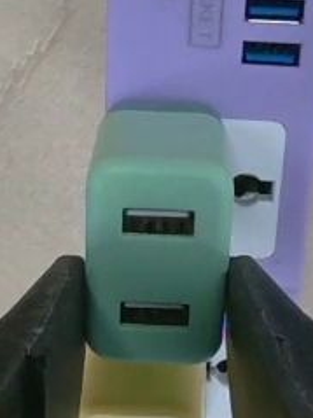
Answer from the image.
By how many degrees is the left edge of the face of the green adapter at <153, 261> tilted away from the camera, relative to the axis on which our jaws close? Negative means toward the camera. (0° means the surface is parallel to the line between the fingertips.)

0

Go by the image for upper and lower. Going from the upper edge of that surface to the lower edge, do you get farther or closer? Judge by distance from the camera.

farther

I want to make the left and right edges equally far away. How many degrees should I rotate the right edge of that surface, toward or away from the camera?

turn it 1 deg away from the camera

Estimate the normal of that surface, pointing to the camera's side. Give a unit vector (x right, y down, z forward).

(-0.01, 0.32, -0.95)

